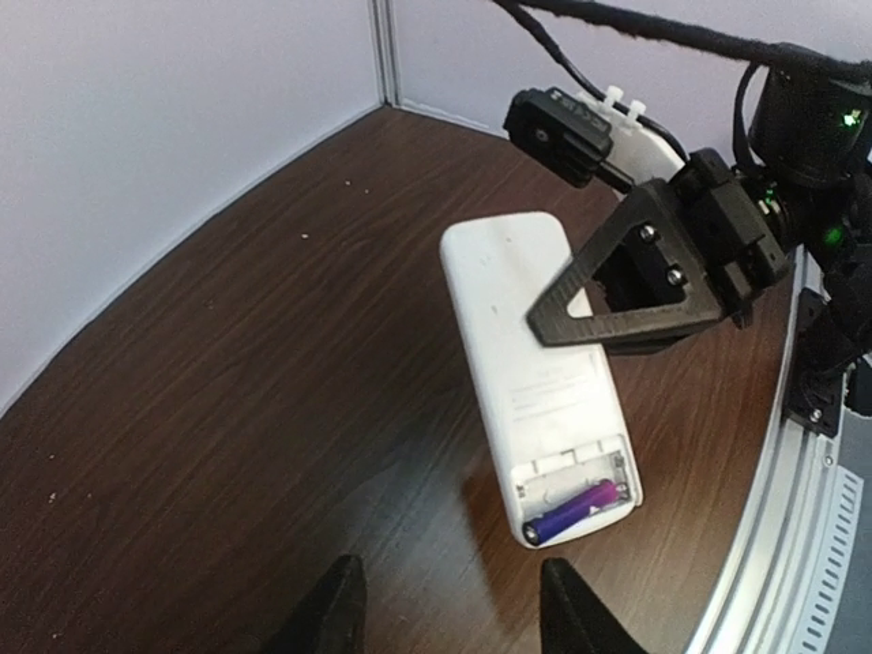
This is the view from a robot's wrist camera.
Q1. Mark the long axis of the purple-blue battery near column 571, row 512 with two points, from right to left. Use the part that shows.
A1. column 616, row 485 and column 524, row 538

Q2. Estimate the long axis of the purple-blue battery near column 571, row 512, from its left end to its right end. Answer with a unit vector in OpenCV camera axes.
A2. [0.91, -0.35, 0.24]

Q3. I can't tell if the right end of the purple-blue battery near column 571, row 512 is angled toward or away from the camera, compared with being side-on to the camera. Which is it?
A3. Away

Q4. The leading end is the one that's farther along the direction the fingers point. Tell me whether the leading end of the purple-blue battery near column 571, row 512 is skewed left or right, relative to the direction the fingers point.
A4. Right

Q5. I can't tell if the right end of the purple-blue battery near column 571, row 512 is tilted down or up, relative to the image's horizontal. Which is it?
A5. Up

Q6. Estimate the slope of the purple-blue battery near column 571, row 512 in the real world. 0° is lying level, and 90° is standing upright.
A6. 1 degree

